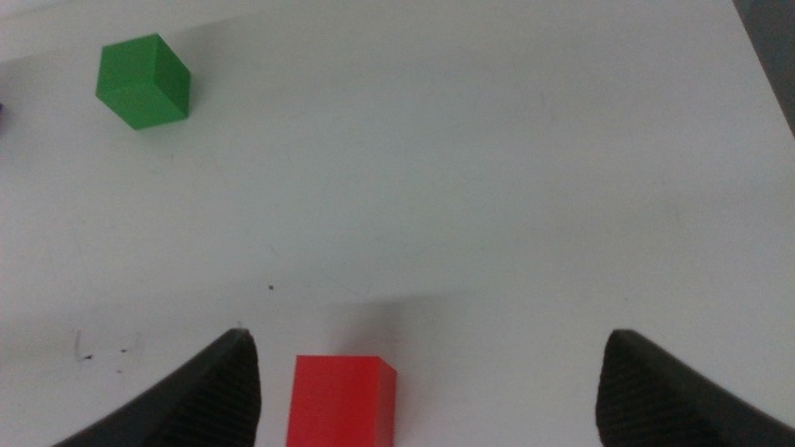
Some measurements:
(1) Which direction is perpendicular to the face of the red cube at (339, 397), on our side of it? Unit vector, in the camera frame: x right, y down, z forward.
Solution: [-0.15, -0.39, -0.91]
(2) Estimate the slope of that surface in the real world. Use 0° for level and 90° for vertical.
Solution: 4°.
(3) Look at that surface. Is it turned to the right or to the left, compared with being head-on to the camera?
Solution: Left.
